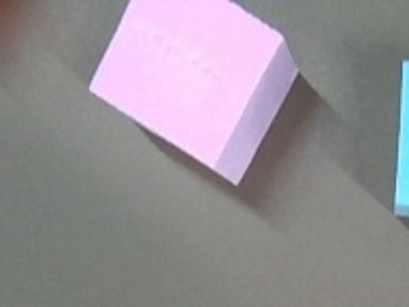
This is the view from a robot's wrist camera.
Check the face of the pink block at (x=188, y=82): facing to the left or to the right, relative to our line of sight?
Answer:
to the left
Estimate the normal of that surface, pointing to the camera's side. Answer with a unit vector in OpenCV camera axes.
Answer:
[-0.20, -0.11, -0.97]
